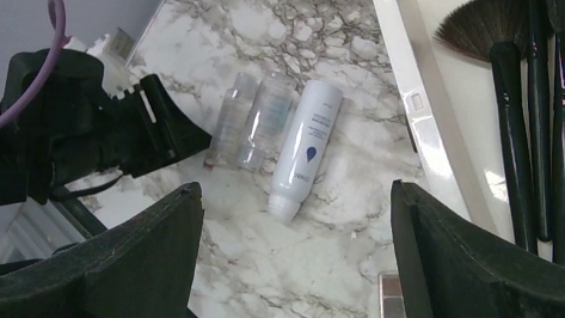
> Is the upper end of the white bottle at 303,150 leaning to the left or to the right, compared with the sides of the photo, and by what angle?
to the right by 19°
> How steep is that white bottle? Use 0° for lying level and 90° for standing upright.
1°
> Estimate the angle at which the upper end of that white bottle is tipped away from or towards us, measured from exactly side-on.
away from us by 5°
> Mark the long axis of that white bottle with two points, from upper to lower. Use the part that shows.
327,82 and 279,219
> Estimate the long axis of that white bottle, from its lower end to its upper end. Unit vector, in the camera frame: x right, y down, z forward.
(0.33, -0.94, 0.06)
